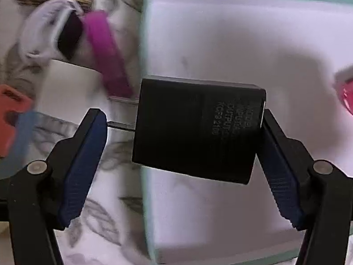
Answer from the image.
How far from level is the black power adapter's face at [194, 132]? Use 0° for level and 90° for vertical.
26 degrees
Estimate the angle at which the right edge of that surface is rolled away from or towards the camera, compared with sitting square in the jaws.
9 degrees towards
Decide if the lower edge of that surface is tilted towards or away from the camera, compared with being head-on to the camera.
Away
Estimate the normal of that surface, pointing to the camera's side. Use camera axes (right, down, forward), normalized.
[-0.14, 0.23, -0.96]
